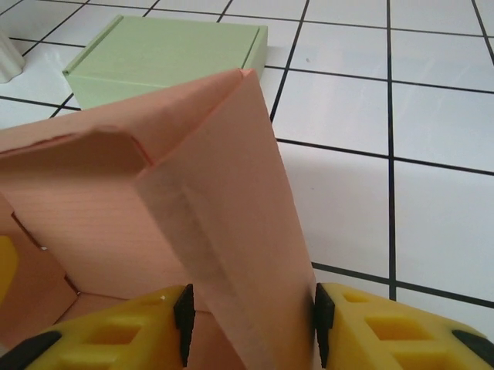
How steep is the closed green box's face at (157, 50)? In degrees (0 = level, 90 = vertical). 1°
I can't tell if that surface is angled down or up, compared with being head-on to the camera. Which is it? Up
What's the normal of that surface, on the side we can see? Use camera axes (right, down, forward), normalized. (-0.04, -0.58, -0.81)
